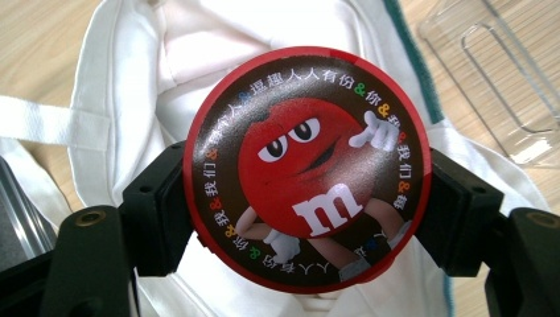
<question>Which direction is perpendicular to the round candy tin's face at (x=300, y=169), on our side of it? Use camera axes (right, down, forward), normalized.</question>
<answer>[-0.02, 0.09, -1.00]</answer>
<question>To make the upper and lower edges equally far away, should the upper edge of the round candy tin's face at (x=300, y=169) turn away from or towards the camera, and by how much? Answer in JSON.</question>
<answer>{"turn": "away", "degrees": 7}</answer>
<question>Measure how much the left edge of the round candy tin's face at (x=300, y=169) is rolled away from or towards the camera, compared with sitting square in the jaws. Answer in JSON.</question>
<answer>{"direction": "away", "degrees": 1}</answer>
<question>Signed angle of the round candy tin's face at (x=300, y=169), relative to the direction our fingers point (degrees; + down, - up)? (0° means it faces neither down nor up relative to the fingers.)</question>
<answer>-12</answer>
